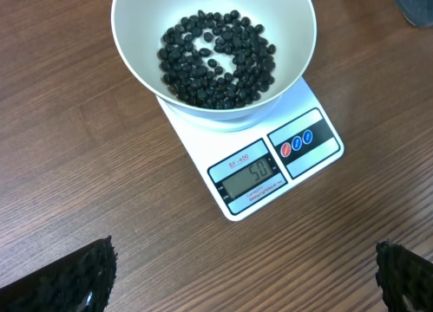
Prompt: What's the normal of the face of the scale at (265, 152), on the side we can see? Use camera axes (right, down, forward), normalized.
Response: x=0.05, y=-0.12, z=-0.99

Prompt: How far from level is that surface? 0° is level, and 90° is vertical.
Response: 6°

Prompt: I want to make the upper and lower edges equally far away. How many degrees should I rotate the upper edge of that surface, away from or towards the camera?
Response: turn it 8° towards the camera

